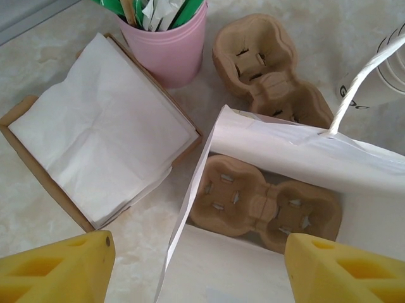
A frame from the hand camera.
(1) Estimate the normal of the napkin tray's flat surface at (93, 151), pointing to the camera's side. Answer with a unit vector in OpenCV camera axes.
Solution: x=-0.07, y=-0.03, z=-1.00
